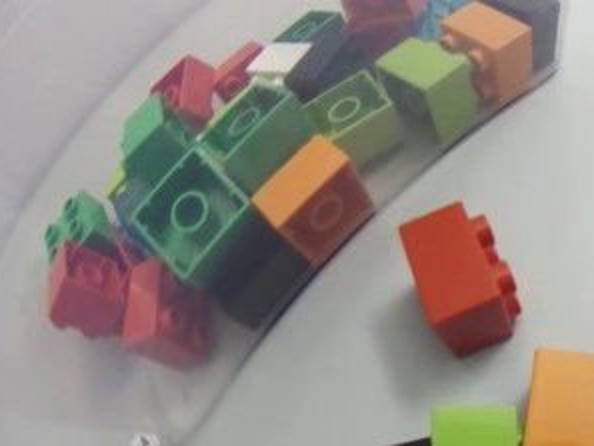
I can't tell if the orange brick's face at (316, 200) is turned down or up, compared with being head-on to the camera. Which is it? down
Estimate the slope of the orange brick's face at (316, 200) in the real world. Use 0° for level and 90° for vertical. 85 deg
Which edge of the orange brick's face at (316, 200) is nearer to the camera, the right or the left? left
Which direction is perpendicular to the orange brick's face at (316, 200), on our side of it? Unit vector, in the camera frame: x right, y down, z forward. x=0.52, y=0.55, z=-0.65
